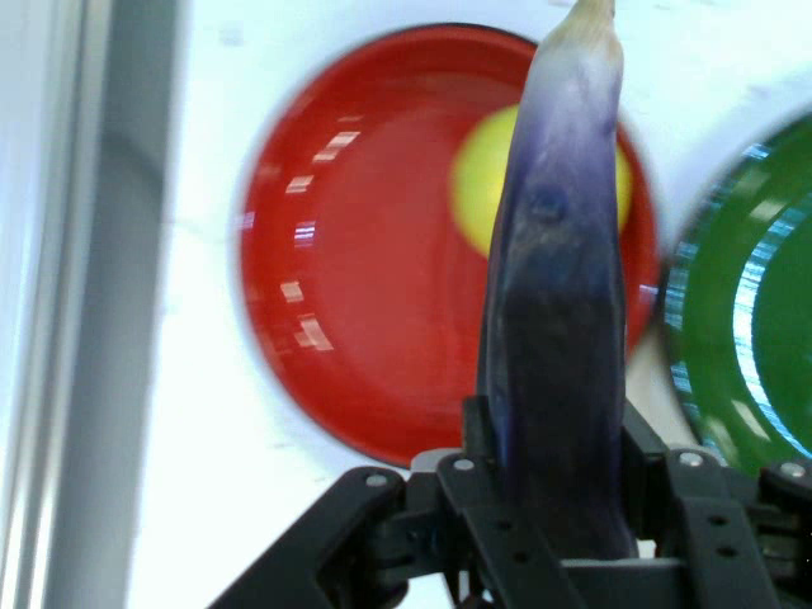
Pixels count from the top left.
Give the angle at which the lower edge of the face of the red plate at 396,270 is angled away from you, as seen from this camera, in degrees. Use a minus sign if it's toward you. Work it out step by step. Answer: Normal (right, down, forward): (-0.33, -0.01, -0.94)
Result: -3
